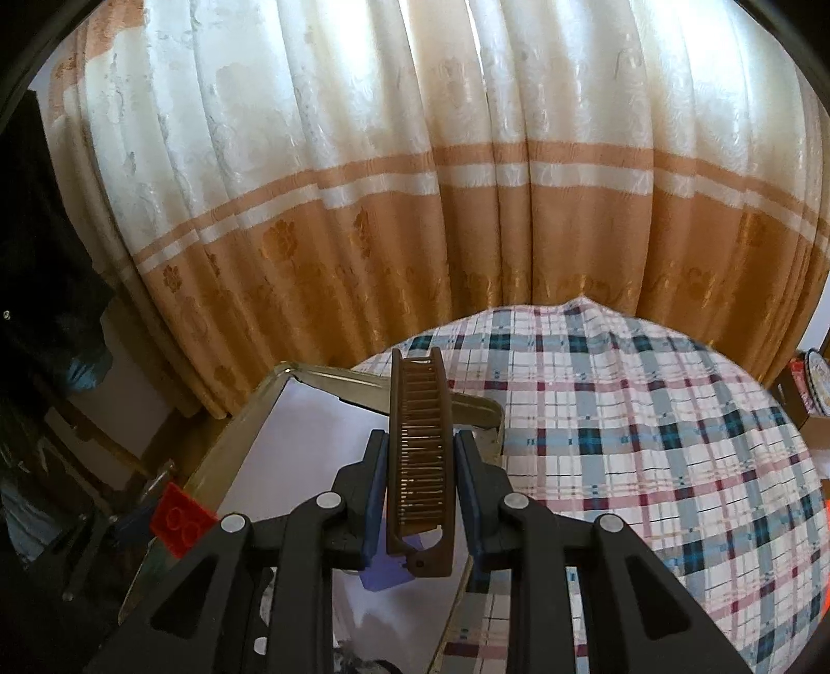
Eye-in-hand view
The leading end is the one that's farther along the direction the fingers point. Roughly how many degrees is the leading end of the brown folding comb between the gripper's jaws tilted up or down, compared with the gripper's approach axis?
Up by 35 degrees.

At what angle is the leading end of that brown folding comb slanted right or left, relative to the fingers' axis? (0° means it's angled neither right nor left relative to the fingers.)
Right by 1 degree.

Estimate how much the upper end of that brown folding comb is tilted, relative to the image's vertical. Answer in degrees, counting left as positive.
-1

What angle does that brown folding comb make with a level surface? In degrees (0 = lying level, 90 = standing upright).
4 degrees.

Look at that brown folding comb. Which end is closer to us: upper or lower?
The lower end.

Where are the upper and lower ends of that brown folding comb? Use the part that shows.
(x=421, y=348) and (x=418, y=577)

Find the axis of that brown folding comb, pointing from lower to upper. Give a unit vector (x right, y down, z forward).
[0.02, -0.72, 0.70]

